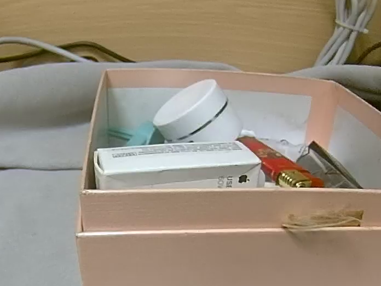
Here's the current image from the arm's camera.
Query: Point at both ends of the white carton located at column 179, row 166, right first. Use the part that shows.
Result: column 264, row 164 and column 94, row 172
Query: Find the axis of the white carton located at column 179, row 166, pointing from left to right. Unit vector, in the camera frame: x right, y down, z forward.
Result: (0.98, -0.03, 0.18)
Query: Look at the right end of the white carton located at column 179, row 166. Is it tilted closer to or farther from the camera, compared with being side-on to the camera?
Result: farther from the camera
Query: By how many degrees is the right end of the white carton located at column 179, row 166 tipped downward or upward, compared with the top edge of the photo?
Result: upward by 3°
